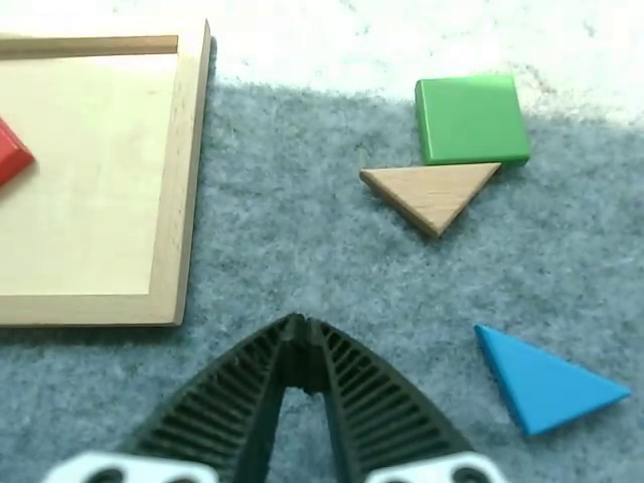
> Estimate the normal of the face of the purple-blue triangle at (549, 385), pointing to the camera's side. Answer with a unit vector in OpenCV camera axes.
[-0.05, -0.31, -0.95]
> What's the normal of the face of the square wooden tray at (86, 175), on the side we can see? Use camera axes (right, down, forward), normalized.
[-0.05, -0.29, -0.96]
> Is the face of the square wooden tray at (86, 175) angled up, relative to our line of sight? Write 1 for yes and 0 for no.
1
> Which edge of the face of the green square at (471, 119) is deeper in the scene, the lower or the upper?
The upper edge.
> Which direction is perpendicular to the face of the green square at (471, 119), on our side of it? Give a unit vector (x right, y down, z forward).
[-0.06, -0.29, -0.95]
